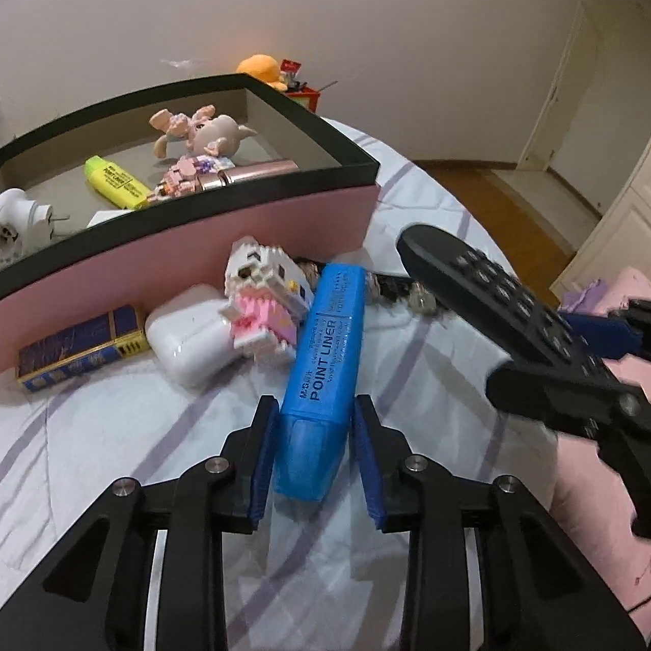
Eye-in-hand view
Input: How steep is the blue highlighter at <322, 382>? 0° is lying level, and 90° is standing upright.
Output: 2°.
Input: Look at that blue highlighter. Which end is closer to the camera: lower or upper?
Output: Lower.
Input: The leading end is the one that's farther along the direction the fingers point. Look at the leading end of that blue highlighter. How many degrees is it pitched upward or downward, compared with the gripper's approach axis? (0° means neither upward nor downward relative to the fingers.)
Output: 42° up.
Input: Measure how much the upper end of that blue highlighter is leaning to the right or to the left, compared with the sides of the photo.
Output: 11° right.
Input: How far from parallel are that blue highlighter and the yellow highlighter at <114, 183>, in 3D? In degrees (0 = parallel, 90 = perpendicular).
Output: 66°.
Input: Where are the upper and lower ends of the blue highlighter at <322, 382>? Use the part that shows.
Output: <345, 264> and <298, 499>
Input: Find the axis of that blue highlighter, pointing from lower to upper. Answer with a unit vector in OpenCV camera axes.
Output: [0.17, -0.83, 0.54]
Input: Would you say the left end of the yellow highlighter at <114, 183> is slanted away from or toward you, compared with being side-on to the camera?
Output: Away.
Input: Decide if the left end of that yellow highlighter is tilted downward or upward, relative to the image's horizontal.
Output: Up.
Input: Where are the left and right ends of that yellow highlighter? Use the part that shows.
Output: <85, 163> and <144, 204>
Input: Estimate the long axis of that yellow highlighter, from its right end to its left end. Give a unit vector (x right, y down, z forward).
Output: [-0.81, -0.57, 0.13]
